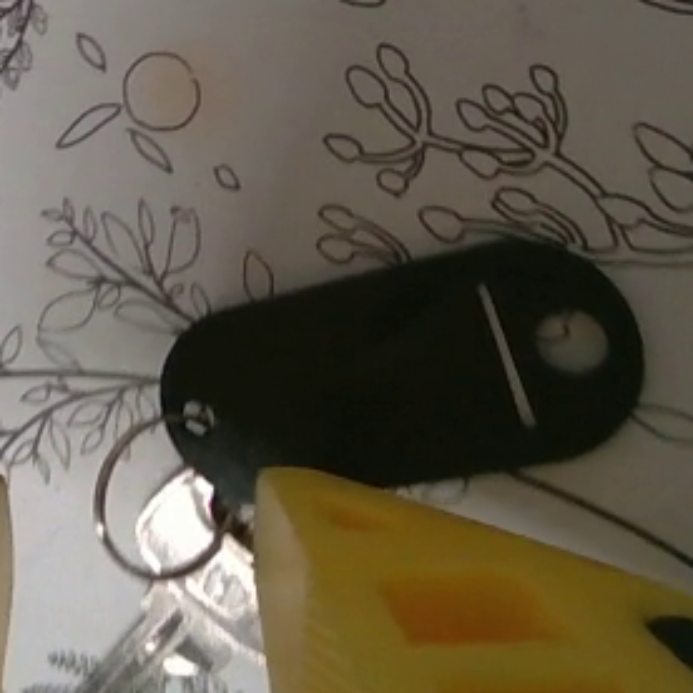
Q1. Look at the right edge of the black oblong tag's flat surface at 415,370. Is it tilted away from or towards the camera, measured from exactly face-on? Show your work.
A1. Normal (right, down, forward): (-0.22, 0.31, -0.92)
Result: Towards.

